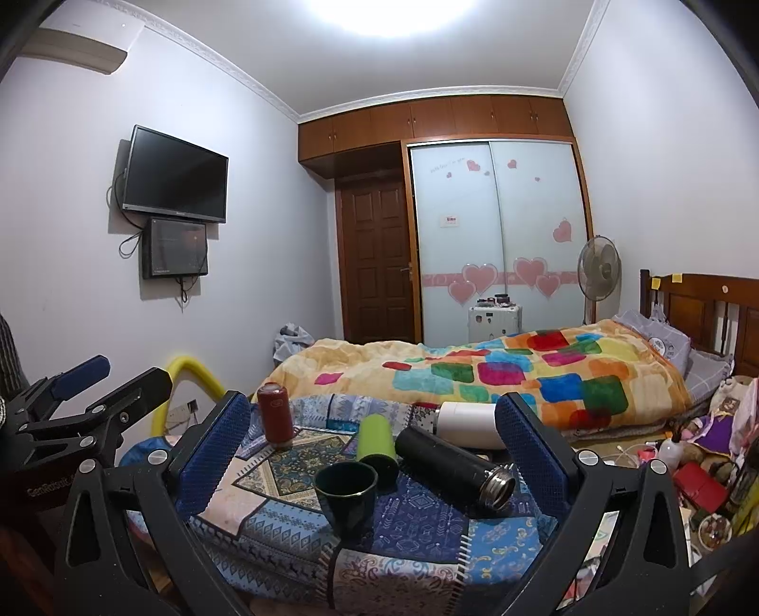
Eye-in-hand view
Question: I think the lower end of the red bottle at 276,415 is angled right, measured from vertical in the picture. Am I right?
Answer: Yes

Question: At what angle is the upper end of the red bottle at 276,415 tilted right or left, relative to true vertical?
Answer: 1 degree right

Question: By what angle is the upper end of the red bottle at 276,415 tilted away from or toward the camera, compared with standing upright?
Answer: 1 degree away from the camera

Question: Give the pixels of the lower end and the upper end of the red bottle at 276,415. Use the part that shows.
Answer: 281,448 and 271,382

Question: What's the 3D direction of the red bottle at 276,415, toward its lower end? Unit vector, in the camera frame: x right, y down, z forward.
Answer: (0.04, 1.00, 0.03)

